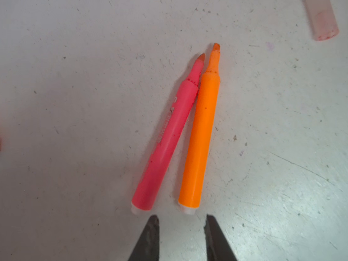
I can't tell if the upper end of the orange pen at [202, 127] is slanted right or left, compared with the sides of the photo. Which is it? right
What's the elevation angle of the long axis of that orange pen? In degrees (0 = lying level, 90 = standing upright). 1 deg
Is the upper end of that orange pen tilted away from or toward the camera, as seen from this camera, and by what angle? away from the camera by 7 deg
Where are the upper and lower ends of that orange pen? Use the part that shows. [217, 43] and [187, 213]
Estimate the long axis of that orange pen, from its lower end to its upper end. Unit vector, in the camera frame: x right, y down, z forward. [0.20, -0.98, 0.06]
